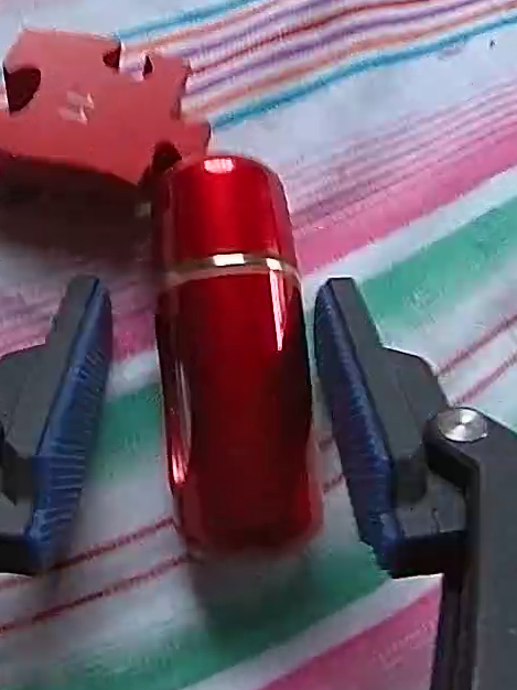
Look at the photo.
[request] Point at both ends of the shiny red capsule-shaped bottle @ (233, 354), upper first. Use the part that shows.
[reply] (221, 154) and (244, 553)
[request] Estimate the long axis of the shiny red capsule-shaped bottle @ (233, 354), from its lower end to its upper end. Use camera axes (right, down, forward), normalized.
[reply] (-0.07, -0.98, 0.17)
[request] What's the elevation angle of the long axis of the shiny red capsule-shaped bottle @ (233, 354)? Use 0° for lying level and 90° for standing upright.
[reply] 1 deg
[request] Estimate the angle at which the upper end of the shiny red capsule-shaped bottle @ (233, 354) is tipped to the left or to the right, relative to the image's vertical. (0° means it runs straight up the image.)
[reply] to the left by 3 deg
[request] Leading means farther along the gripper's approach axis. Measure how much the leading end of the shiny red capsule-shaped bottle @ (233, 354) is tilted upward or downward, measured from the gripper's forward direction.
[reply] upward by 45 deg
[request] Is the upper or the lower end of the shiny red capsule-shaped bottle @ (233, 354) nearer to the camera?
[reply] the lower end
